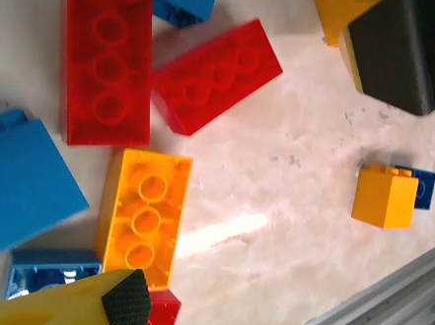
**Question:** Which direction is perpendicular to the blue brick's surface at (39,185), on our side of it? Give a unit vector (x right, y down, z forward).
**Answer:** x=0.45, y=0.14, z=-0.88

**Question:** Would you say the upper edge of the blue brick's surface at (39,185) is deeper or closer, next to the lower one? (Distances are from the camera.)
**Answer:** Closer

